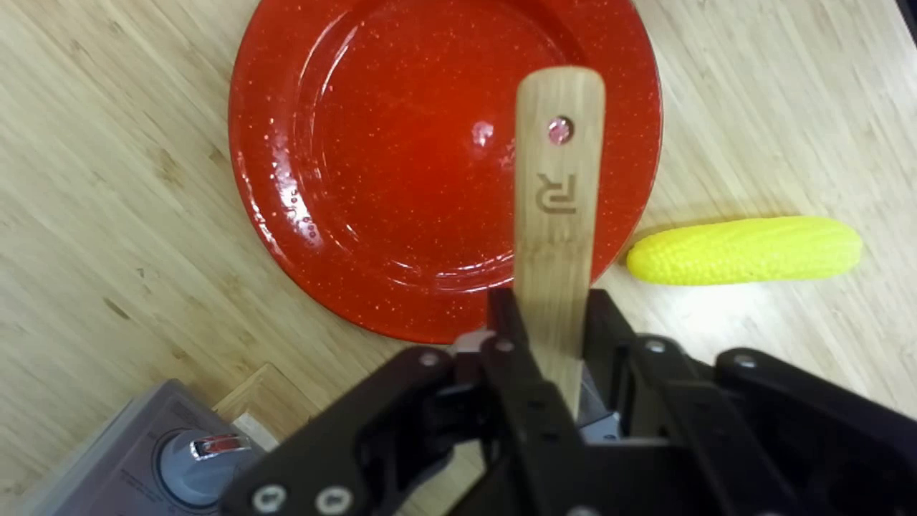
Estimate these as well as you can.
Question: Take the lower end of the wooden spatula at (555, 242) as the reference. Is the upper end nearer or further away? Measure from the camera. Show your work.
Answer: Ends: upper (555, 67); lower (555, 413)
Axis, lower to upper (right, down, forward): (-0.06, -0.95, -0.30)
Result: Nearer.

